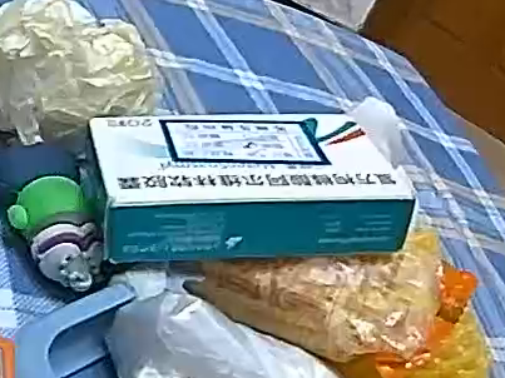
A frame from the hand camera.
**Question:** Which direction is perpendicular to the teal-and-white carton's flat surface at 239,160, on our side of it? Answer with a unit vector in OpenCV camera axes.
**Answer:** (0.13, -0.86, -0.49)

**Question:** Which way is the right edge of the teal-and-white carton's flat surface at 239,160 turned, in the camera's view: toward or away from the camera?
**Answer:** Away from the camera

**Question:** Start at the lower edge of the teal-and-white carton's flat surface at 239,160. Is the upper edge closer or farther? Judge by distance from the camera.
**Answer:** Farther

